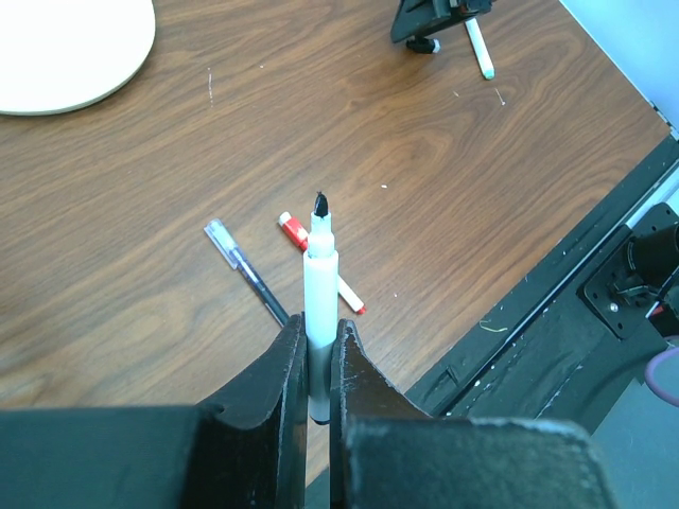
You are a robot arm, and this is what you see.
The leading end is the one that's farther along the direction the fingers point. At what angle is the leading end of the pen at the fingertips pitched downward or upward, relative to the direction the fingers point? 69° up
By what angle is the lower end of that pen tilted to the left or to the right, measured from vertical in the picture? 1° left
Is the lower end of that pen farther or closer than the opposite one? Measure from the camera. farther
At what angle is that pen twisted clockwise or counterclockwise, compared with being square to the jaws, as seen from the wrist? 2° CW
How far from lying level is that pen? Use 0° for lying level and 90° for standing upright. 44°
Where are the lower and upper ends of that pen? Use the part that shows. 319,423 and 323,193
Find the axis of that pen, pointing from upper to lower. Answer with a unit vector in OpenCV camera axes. [-0.03, 0.89, 0.46]
